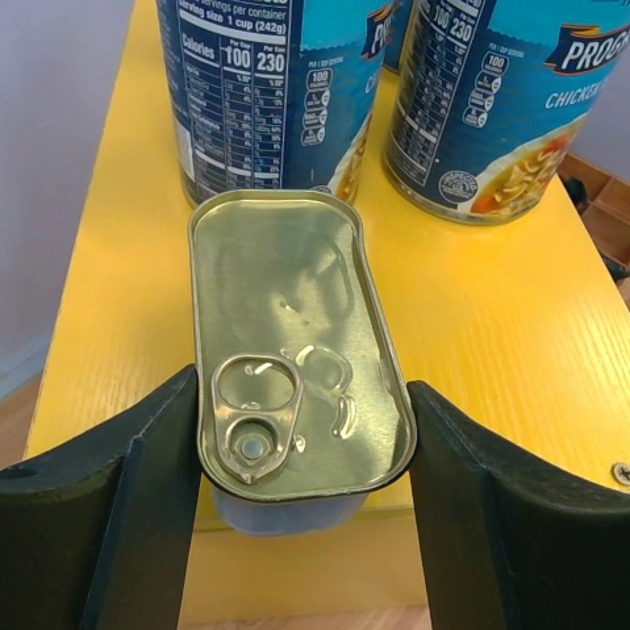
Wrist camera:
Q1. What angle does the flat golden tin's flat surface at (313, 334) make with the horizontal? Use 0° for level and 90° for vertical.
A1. 2 degrees

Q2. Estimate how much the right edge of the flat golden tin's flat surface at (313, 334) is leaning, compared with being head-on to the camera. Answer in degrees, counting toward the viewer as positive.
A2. -4

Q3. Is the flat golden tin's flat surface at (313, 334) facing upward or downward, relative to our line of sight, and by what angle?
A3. 35 degrees up

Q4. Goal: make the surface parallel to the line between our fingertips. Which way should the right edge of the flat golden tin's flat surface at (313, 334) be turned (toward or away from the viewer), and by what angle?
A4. turn it 3 degrees toward the viewer

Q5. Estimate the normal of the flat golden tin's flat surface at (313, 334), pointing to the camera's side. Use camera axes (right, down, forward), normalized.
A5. x=0.06, y=-0.61, z=-0.79

